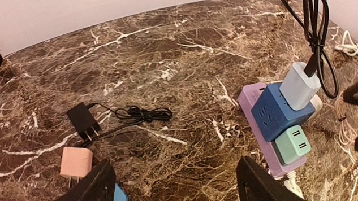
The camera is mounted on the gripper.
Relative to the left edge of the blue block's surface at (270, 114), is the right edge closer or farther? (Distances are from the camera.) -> Closer.
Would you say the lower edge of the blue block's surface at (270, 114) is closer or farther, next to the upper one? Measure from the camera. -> Farther.
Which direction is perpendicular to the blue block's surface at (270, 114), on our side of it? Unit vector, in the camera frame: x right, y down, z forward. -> (-0.97, 0.10, -0.24)
